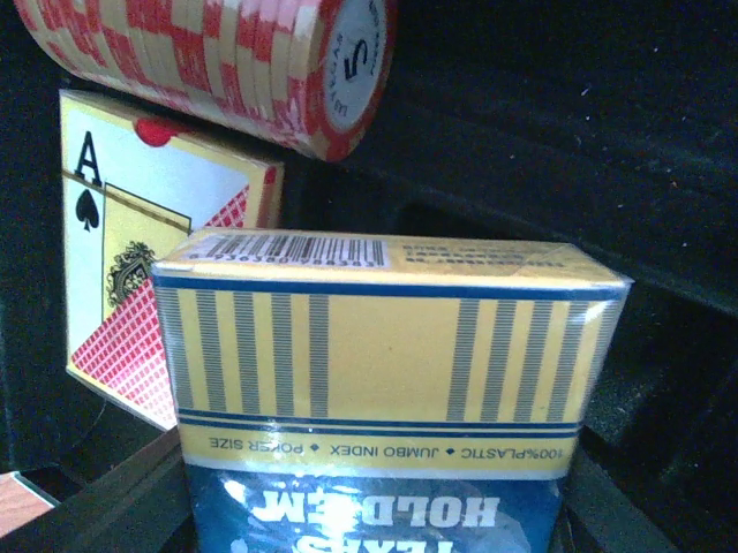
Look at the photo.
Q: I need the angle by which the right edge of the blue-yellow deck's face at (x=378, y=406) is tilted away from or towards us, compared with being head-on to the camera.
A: 2 deg away
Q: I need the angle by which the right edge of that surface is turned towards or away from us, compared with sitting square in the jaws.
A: 2 deg away
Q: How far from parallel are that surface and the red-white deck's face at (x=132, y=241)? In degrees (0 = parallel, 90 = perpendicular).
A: 22 deg
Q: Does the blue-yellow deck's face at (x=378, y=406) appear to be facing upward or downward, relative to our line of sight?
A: Down
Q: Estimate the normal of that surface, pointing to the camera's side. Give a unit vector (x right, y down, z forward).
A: [0.01, 0.31, -0.95]
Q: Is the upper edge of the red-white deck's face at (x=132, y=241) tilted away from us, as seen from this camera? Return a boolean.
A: False
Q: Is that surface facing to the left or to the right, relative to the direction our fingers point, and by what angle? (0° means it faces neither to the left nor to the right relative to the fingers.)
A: 20 deg left
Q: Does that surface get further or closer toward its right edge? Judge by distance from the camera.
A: Closer
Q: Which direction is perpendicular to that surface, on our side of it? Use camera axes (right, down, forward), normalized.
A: [-0.36, 0.29, -0.88]
